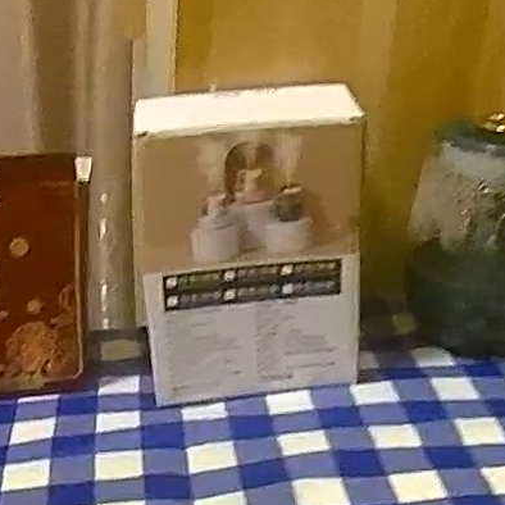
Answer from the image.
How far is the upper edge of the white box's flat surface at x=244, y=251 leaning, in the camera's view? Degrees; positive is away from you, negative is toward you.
-18
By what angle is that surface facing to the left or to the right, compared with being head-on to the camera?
right by 5 degrees
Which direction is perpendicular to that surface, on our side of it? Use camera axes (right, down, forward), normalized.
[0.10, 0.31, -0.95]
